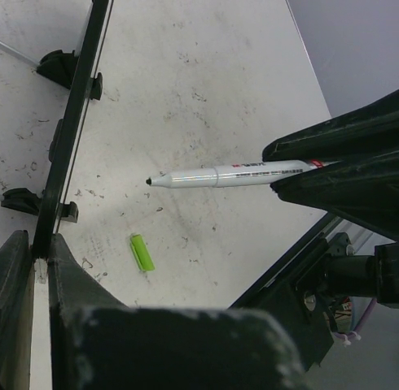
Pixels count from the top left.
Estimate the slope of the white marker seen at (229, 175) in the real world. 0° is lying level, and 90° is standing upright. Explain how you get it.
Ends: left (146, 183); right (331, 166)
Axis, right to left (right, down, forward): [-0.92, 0.09, -0.39]
Up: [0.77, -0.17, -0.62]
Result: 29 deg
